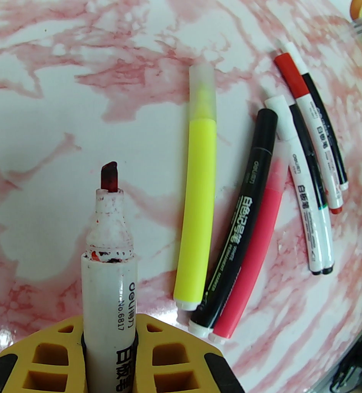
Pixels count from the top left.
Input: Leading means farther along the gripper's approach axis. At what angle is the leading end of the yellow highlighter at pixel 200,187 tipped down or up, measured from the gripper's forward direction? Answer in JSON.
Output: {"direction": "up", "degrees": 60}
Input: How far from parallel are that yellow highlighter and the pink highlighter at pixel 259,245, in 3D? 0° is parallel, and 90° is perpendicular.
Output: 18°
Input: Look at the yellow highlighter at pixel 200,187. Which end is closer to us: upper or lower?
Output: The lower end
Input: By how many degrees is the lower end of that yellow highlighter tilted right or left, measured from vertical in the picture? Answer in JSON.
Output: {"direction": "left", "degrees": 4}
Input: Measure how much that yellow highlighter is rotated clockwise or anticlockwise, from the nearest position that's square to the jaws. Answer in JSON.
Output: {"direction": "clockwise", "degrees": 7}
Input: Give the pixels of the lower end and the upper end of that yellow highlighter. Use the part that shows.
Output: 184,310 and 201,63
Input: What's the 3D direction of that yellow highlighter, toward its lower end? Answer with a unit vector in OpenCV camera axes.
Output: (-0.09, 0.99, -0.08)
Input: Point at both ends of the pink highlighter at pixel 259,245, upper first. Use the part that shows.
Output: 282,141 and 217,343
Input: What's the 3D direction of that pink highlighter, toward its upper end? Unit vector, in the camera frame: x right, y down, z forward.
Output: (0.34, -0.91, 0.23)
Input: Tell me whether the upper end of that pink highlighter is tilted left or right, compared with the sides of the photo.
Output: Right
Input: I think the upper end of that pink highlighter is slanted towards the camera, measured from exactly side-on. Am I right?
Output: Nope
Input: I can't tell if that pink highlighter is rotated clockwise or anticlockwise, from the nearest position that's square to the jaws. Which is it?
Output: Clockwise
